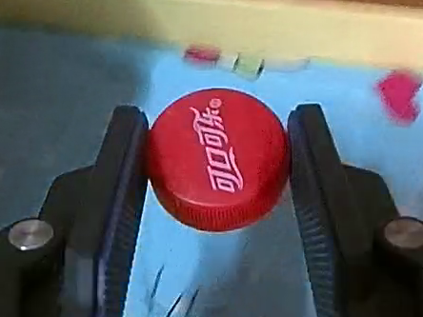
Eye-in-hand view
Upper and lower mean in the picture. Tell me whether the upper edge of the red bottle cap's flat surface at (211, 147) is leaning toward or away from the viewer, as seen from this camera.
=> Away from the viewer.
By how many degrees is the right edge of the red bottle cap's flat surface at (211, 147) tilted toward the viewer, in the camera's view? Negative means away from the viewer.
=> 2
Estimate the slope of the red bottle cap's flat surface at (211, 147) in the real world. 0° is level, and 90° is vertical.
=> 3 degrees.
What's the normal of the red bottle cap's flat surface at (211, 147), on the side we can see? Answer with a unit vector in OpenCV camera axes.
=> x=-0.03, y=-0.48, z=-0.88
